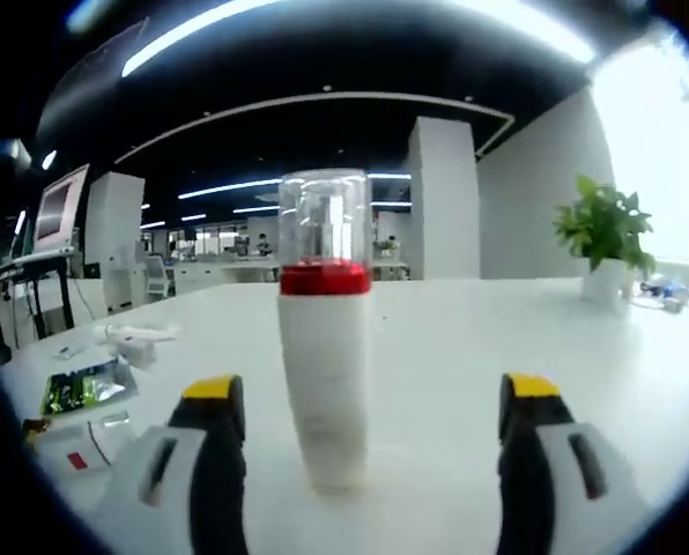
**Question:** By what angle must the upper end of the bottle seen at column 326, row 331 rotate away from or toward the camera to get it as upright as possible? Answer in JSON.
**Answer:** {"turn": "toward", "degrees": 5}

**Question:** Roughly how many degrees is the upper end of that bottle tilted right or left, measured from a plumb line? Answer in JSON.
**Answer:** {"direction": "right", "degrees": 1}

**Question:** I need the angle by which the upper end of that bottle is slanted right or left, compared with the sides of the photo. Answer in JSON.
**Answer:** {"direction": "left", "degrees": 2}

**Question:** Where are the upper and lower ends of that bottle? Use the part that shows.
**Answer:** column 326, row 169 and column 340, row 489

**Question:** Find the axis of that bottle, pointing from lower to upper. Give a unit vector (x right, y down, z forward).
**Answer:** [-0.01, -1.00, -0.02]

